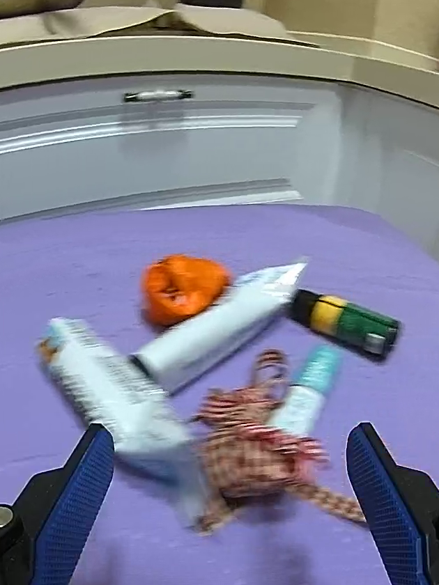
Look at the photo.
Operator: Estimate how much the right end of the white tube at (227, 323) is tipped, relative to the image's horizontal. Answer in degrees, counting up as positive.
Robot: 37
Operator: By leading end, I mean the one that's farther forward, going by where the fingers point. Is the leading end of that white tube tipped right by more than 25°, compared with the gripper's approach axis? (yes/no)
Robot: yes
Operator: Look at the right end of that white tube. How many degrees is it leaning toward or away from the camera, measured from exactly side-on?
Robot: 38° away
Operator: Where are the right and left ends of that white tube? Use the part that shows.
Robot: (307, 263) and (148, 382)
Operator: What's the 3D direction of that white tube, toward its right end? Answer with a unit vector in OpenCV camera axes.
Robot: [0.66, -0.45, 0.60]
